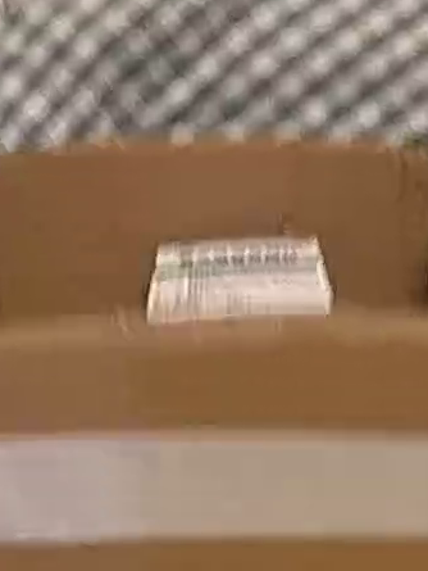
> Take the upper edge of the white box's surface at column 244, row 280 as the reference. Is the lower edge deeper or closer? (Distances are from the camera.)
closer
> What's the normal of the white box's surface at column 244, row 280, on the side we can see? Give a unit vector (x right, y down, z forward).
(-0.07, -0.91, -0.42)
